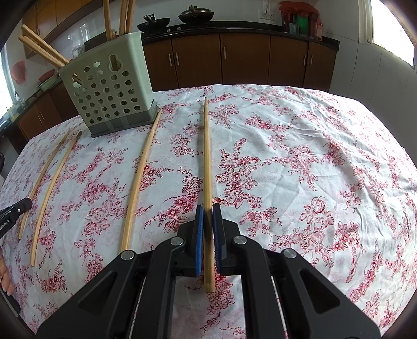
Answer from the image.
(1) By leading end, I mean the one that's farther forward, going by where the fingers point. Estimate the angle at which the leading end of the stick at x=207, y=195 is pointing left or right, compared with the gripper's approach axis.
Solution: 1 degree left
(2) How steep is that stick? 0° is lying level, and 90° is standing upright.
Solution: 0 degrees
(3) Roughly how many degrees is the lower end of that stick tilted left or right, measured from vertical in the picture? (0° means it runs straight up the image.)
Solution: 1 degree right
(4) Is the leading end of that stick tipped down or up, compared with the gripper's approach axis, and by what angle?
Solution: 34 degrees up
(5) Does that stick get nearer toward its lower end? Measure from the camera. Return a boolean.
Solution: true
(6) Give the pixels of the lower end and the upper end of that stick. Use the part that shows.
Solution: x=209, y=292 and x=205, y=97
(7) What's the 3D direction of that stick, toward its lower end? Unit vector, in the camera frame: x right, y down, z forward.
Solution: x=0.02, y=0.76, z=-0.65
